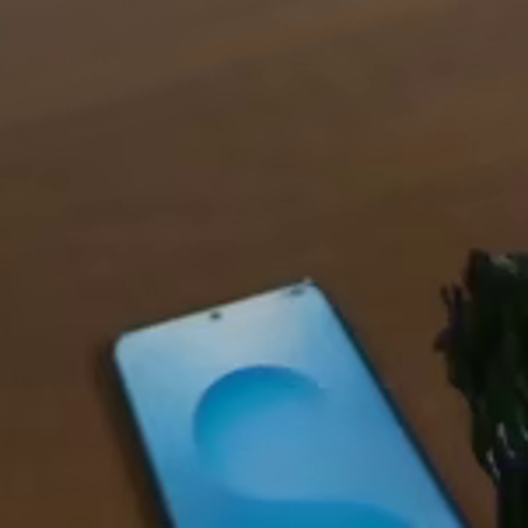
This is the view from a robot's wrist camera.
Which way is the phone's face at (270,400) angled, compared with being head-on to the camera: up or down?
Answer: up
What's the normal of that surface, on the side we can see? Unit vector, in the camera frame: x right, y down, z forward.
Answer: (-0.07, -0.68, -0.73)
